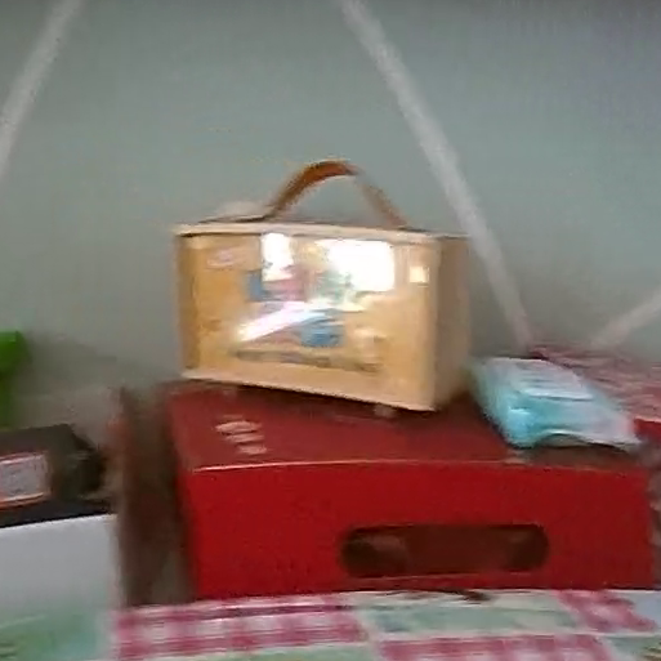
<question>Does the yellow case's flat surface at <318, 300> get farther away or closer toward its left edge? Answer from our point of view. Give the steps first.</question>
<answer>Normal (right, down, forward): [-0.40, 0.14, -0.91]
Result: farther away</answer>
